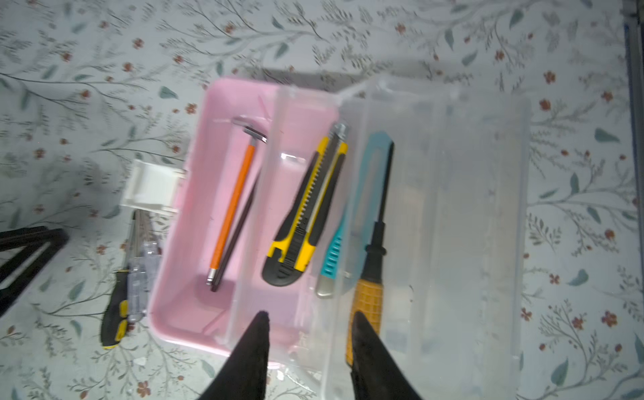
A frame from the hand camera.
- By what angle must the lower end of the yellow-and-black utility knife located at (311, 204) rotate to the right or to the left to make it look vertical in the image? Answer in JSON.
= {"turn": "right", "degrees": 22}
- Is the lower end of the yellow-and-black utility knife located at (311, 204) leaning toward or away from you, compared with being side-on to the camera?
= Toward.
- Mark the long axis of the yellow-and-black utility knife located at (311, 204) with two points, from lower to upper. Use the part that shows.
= (277, 287) and (343, 123)
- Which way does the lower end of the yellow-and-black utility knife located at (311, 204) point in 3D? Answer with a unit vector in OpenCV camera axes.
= [-0.38, 0.91, -0.19]
